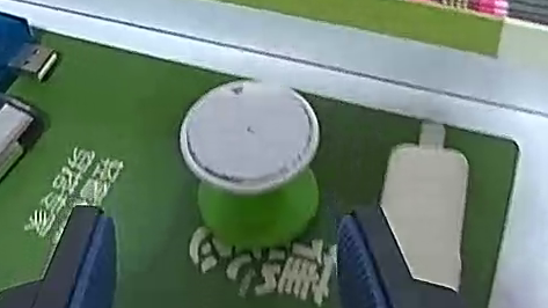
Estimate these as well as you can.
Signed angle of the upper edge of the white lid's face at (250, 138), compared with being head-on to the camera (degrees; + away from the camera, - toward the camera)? 38
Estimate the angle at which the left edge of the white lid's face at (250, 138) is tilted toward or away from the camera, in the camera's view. Away by 4°
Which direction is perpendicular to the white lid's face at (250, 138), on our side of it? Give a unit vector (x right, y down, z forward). x=-0.04, y=-0.59, z=-0.81
